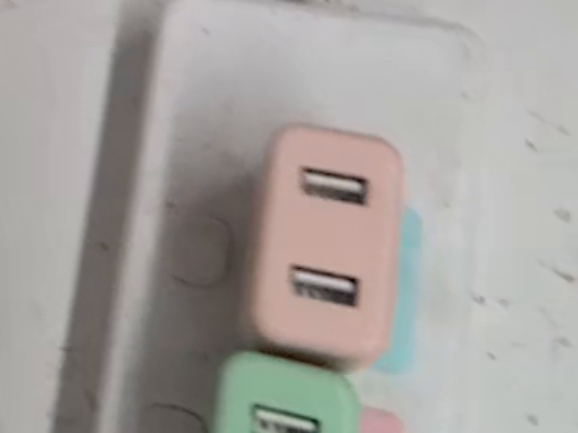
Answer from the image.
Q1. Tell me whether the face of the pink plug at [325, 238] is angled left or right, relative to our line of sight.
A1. Right.

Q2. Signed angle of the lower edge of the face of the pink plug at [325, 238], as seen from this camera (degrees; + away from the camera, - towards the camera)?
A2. -10

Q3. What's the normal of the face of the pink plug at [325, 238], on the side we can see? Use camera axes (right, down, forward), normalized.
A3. x=0.11, y=-0.20, z=-0.97

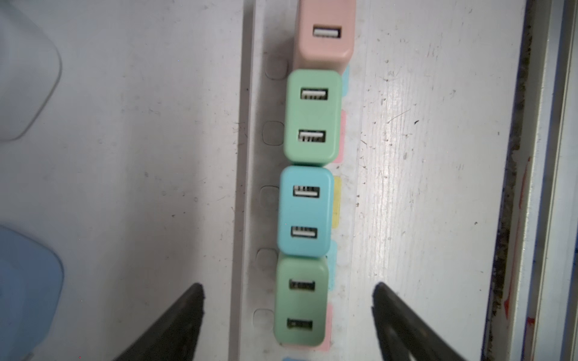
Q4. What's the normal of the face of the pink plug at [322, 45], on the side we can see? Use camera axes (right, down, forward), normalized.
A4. x=0.02, y=0.09, z=-1.00

